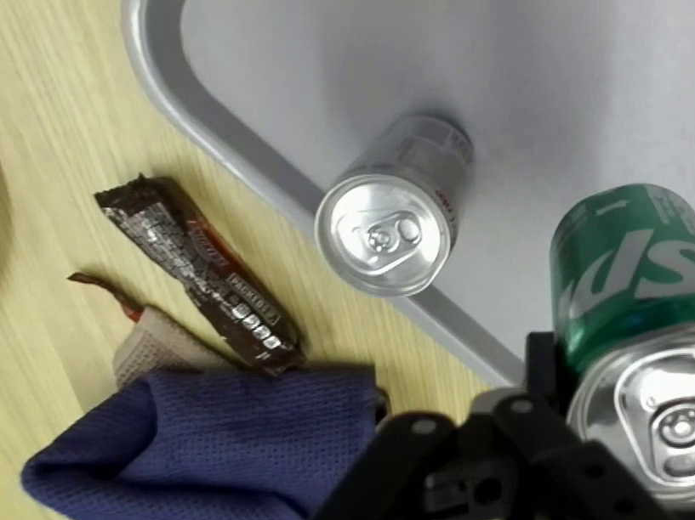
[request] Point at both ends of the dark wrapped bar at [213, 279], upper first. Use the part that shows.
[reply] [124, 177] and [293, 370]
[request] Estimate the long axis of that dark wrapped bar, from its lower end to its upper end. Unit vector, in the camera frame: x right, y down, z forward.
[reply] [-0.57, -0.80, -0.20]
